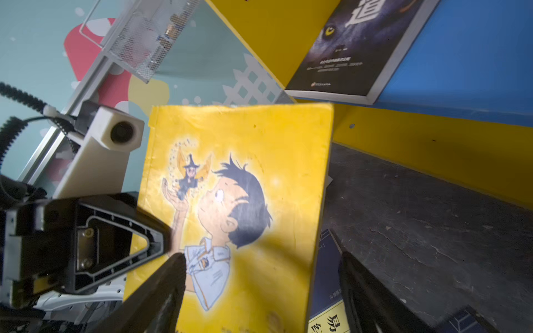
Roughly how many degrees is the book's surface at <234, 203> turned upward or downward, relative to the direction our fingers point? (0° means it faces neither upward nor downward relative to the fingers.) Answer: Up by 31°.
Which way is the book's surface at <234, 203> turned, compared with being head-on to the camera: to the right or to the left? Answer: Left.
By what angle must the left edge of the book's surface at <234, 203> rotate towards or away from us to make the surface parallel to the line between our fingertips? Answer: Turn it towards us by 22°.
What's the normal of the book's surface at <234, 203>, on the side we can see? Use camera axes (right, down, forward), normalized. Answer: [-0.35, -0.03, -0.94]
